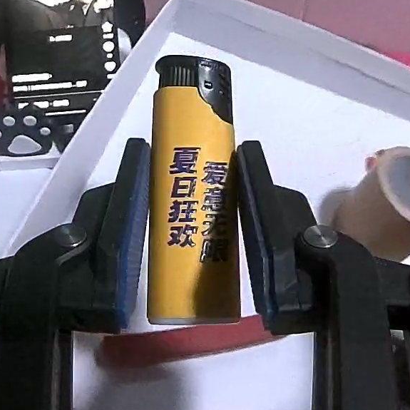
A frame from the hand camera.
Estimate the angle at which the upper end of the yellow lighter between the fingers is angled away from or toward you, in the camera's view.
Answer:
19 deg away
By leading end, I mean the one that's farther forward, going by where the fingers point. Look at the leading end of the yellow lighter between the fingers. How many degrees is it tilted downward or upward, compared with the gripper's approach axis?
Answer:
40 deg up
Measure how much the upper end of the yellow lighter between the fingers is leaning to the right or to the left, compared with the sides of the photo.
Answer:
0 deg
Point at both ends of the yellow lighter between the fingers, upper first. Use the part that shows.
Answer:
(x=191, y=54) and (x=193, y=326)
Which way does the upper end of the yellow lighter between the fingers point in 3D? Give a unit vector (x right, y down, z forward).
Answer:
(-0.02, -0.97, 0.26)
